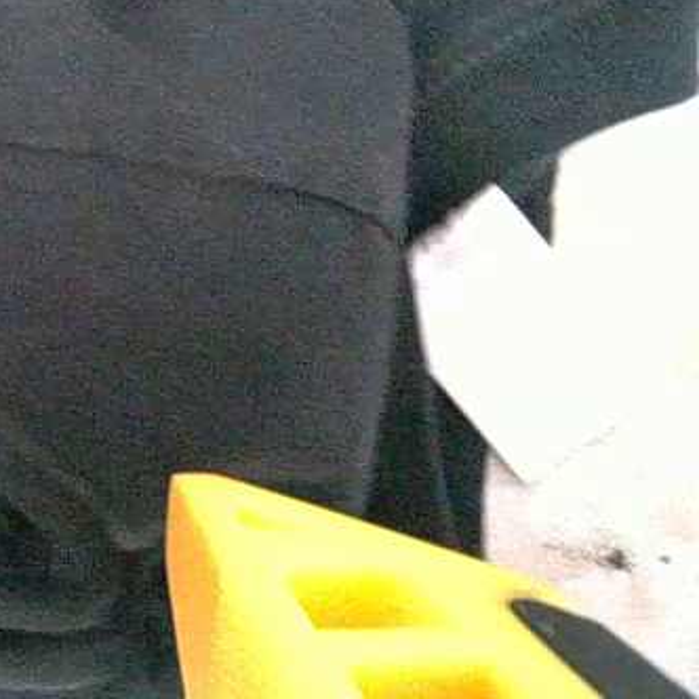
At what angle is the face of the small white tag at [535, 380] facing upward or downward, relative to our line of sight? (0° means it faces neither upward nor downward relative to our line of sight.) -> Up by 3°
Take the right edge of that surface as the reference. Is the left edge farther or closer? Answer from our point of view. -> Closer
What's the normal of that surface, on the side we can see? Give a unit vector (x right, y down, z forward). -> x=0.16, y=-0.07, z=-0.99
